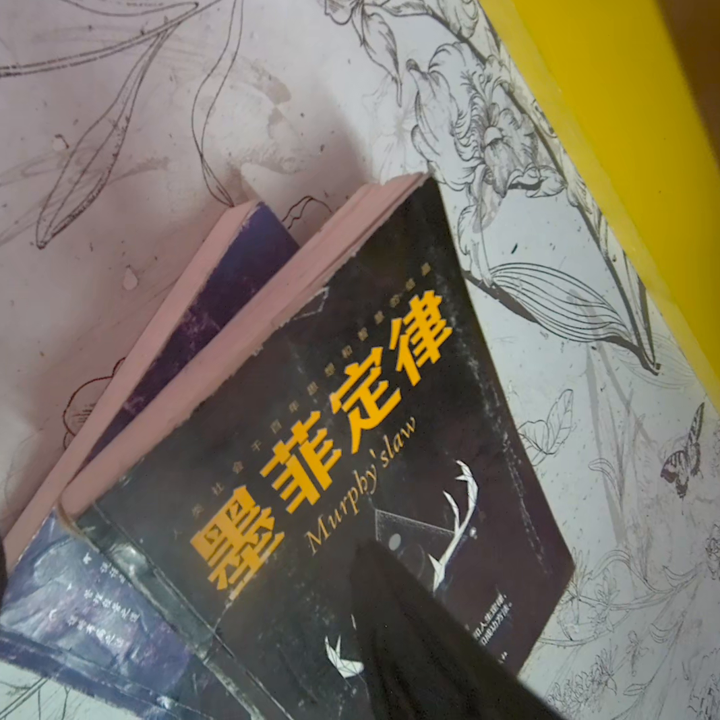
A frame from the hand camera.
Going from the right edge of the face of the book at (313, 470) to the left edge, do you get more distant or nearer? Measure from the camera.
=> Nearer
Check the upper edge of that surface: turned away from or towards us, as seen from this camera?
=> Towards
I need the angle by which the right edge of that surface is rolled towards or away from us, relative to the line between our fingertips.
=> Away by 24 deg
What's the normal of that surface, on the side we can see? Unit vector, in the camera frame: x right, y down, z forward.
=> x=0.72, y=0.22, z=-0.66
